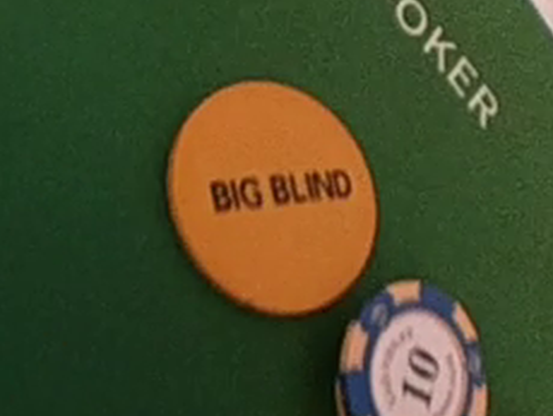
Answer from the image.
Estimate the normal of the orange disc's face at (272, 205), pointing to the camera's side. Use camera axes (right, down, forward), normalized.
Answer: (0.50, -0.21, -0.84)
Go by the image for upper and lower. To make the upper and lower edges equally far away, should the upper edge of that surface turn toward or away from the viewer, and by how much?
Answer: turn it toward the viewer by 14°
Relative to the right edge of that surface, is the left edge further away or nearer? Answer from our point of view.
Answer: nearer
